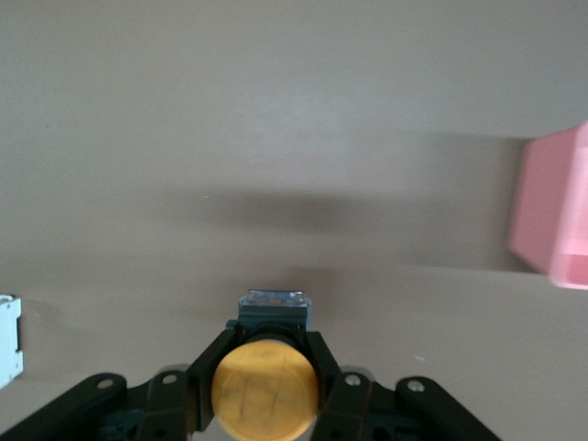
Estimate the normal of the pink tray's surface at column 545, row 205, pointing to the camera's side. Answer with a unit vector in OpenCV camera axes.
[-0.99, -0.09, 0.15]

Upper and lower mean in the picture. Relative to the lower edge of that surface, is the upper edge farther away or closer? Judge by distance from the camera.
farther away

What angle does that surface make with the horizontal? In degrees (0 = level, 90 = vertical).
83 deg

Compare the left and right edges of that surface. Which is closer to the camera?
the right edge

